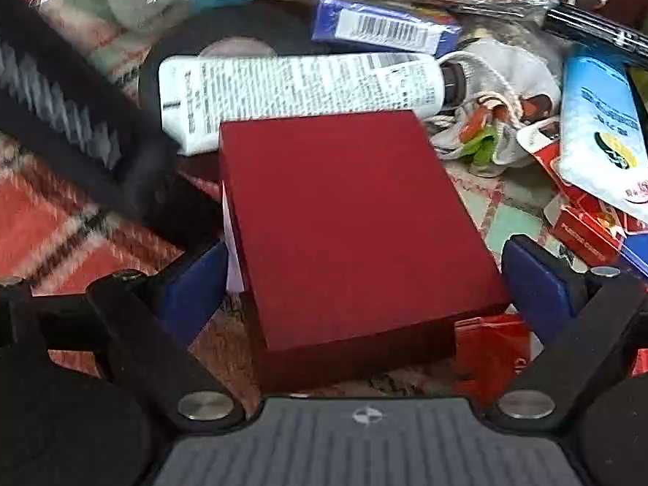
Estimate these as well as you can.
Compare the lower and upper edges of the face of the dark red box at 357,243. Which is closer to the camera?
lower
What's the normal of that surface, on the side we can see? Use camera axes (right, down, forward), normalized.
x=0.03, y=-0.53, z=-0.85
